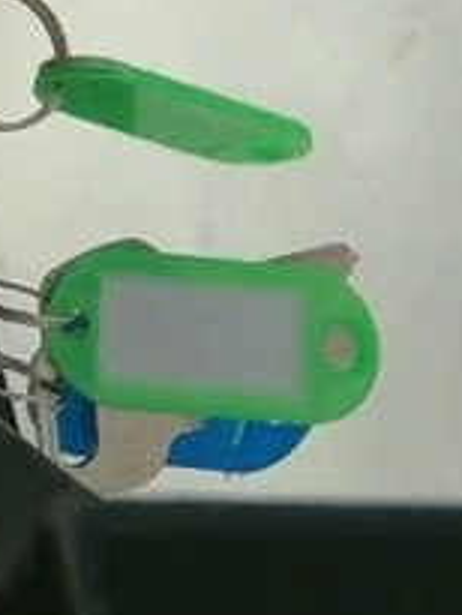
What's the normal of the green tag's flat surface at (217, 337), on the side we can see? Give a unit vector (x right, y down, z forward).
[0.38, -0.06, -0.92]

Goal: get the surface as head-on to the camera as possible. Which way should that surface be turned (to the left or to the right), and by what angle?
turn it to the left by 22°

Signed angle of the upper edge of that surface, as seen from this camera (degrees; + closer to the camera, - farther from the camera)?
-2

